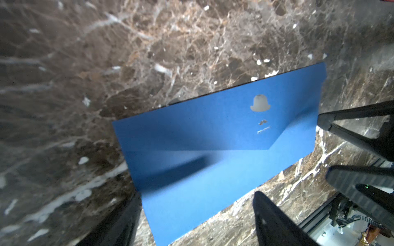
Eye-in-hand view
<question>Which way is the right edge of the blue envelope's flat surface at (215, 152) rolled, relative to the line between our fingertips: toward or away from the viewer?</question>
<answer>away</answer>
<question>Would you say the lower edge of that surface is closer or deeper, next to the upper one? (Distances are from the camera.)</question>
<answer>deeper</answer>
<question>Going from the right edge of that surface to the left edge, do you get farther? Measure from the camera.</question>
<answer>no</answer>
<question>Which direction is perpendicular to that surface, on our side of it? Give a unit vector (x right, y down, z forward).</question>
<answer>(0.45, 0.27, -0.85)</answer>
